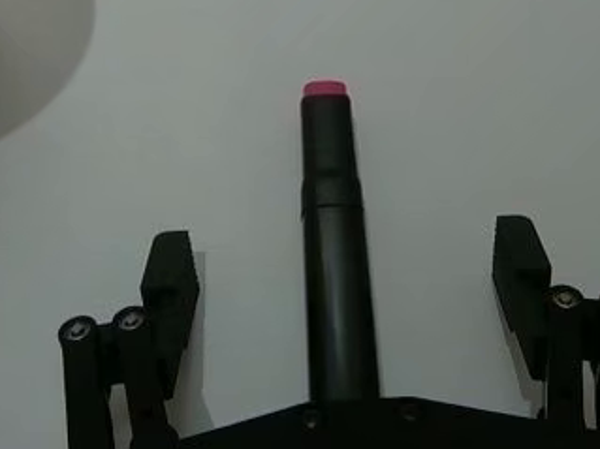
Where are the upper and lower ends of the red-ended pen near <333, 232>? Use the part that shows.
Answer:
<320, 81> and <347, 399>
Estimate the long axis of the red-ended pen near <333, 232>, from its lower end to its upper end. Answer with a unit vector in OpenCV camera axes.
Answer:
(-0.06, -0.93, 0.36)
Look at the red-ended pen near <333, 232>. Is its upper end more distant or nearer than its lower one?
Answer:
More distant.
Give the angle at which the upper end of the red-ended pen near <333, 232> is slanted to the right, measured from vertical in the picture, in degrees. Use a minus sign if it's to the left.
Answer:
-5
